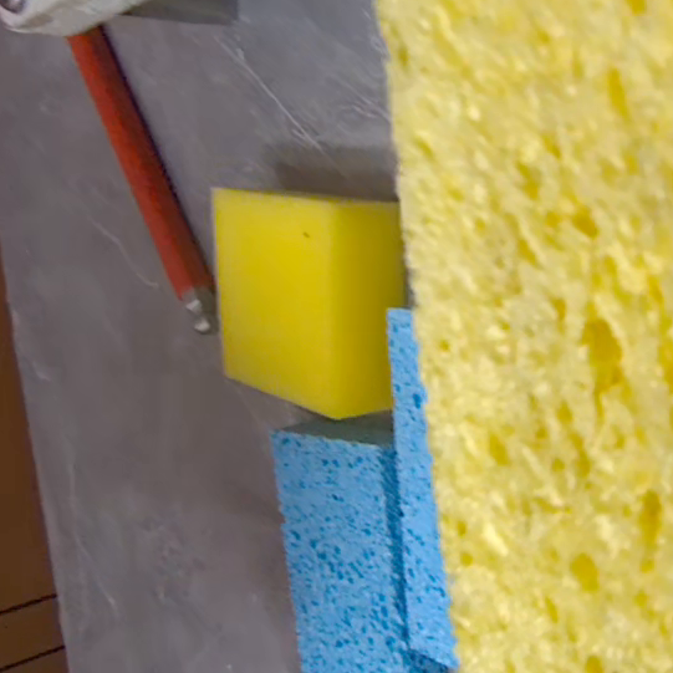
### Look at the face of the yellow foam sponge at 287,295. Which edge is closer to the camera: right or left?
Right

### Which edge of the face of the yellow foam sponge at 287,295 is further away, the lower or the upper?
Lower

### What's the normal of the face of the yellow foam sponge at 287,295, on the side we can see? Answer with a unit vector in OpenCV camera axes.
[-0.88, 0.12, -0.46]

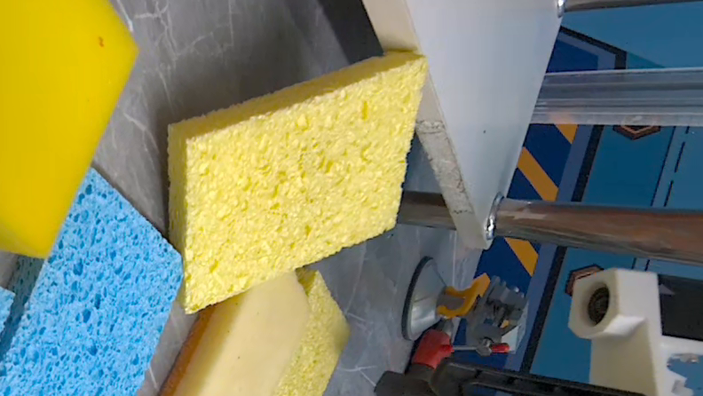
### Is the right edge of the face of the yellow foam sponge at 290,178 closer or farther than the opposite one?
Farther

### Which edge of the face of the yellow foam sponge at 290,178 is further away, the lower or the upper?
Lower

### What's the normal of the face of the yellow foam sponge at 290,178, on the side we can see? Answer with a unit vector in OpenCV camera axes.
[0.71, 0.39, -0.58]

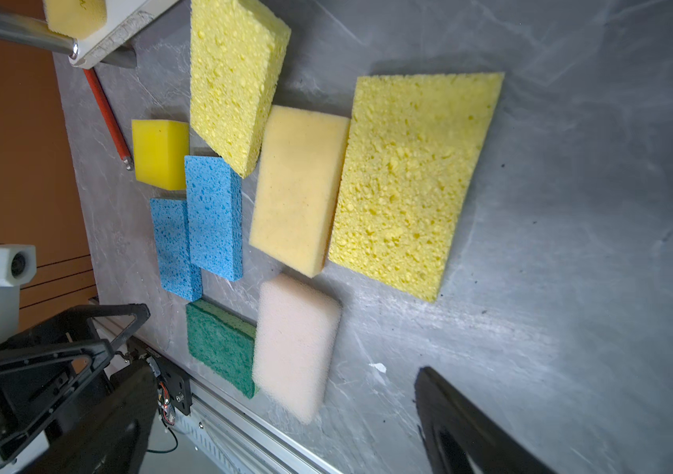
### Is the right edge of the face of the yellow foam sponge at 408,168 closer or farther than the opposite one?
Closer

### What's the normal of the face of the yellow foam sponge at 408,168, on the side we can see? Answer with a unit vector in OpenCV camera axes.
[-0.46, 0.22, -0.86]

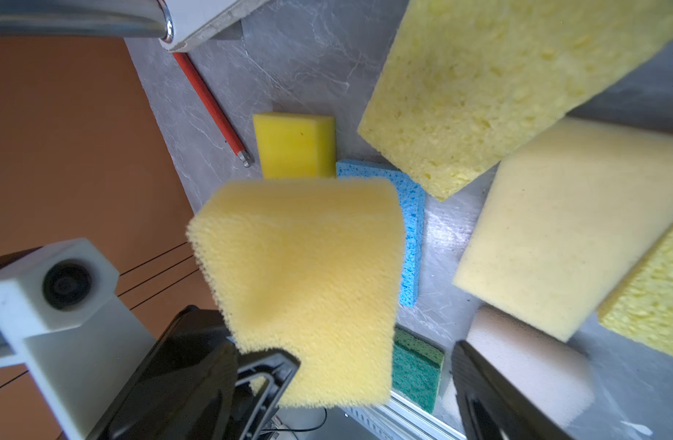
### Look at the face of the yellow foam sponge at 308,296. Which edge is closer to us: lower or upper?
Upper

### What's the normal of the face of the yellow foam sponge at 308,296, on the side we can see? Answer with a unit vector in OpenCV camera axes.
[-0.06, 0.54, -0.84]

